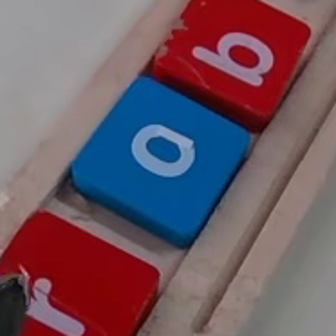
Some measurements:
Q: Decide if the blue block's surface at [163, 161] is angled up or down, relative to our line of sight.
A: Up.
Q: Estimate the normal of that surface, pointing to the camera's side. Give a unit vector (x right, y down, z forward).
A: x=0.07, y=-0.49, z=-0.87
